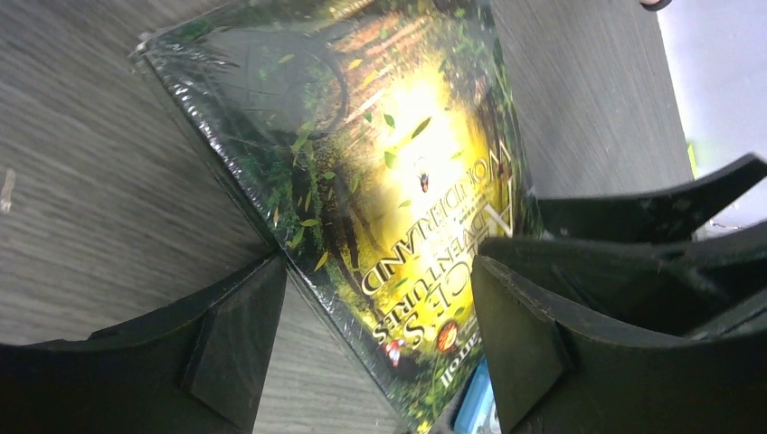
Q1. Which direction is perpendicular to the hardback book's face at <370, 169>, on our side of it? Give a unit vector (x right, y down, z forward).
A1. x=0.62, y=0.16, z=-0.77

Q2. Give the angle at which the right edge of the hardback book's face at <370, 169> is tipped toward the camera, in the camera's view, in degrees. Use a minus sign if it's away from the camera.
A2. -37

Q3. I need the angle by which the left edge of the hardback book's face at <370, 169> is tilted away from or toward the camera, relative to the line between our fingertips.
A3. 38 deg toward

